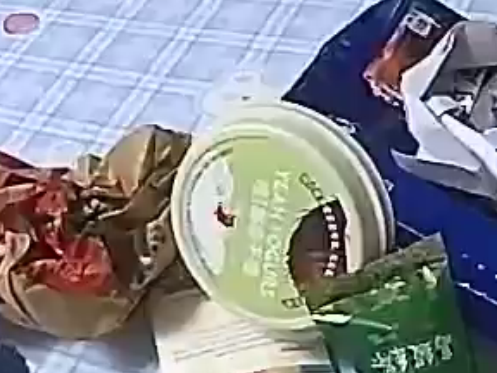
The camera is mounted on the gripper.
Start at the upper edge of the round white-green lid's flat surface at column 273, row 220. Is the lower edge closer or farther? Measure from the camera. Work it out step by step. Normal (right, down, forward): (-0.49, 0.28, -0.83)
Result: farther
